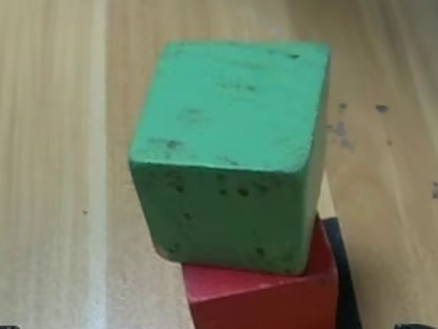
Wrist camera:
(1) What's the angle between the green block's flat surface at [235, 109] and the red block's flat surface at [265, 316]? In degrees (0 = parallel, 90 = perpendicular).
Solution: 88 degrees
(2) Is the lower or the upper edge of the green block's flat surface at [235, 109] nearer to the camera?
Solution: the lower edge
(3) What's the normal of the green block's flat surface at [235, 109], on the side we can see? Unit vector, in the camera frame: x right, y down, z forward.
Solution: [-0.07, -0.68, -0.73]
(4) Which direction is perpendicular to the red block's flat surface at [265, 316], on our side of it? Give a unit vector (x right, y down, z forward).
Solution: [0.20, 0.69, -0.70]
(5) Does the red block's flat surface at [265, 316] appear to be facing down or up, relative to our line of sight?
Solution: down
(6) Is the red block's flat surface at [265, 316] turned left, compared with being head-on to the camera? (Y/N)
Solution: N
